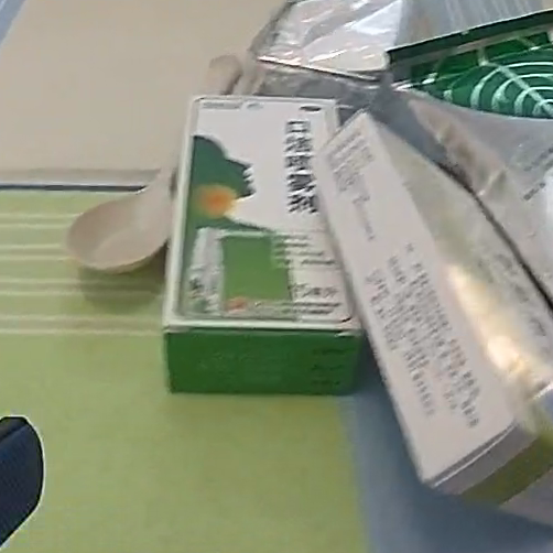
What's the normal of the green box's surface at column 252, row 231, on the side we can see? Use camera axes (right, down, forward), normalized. x=0.05, y=-0.69, z=-0.72
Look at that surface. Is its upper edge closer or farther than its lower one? farther
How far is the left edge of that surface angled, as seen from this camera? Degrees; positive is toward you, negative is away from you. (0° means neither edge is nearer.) 2
